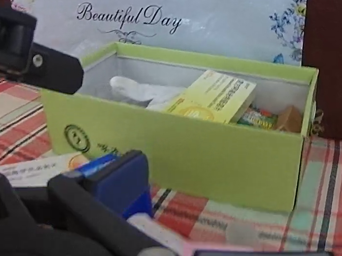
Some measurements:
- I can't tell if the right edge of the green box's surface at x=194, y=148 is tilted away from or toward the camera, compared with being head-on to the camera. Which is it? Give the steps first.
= Normal (right, down, forward): (-0.42, 0.50, -0.75)
Result: toward
